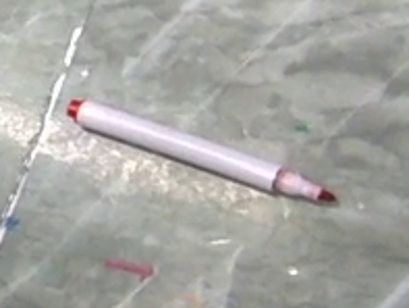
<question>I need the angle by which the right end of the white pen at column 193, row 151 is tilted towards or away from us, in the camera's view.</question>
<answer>Towards us by 13°.</answer>
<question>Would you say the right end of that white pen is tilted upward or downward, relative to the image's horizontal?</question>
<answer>Downward.</answer>
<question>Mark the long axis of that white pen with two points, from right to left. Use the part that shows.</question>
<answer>column 336, row 200 and column 68, row 108</answer>
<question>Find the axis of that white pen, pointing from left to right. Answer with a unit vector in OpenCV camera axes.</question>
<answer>(0.91, 0.34, -0.21)</answer>
